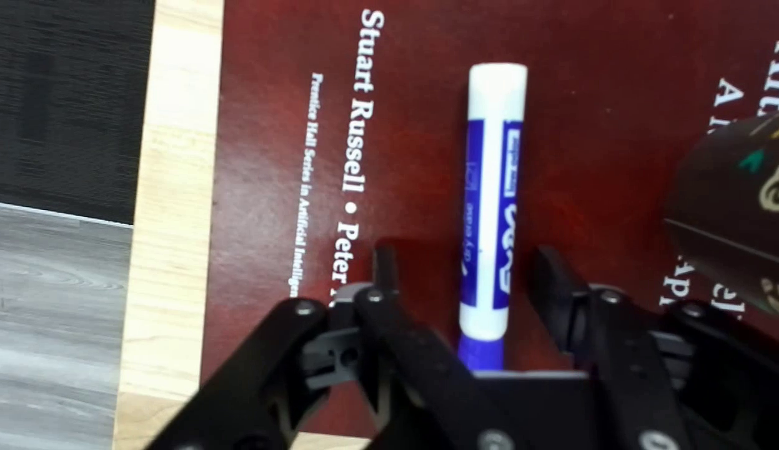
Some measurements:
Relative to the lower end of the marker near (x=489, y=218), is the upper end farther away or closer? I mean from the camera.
closer

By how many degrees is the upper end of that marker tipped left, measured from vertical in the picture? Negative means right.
-3

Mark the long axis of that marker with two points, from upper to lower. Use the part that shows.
(x=498, y=63) and (x=481, y=371)

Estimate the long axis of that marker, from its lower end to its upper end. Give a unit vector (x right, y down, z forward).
x=0.01, y=-0.98, z=-0.19

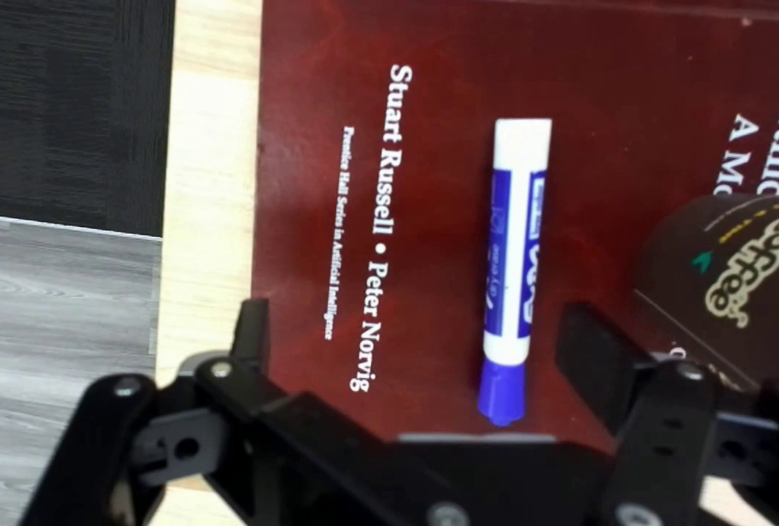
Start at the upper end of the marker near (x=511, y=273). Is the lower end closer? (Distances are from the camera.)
no

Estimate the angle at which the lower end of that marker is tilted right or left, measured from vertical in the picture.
left by 4 deg

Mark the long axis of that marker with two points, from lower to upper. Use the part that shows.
(x=501, y=426) and (x=522, y=118)

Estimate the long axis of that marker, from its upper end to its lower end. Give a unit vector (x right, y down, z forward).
x=0.01, y=0.95, z=0.31

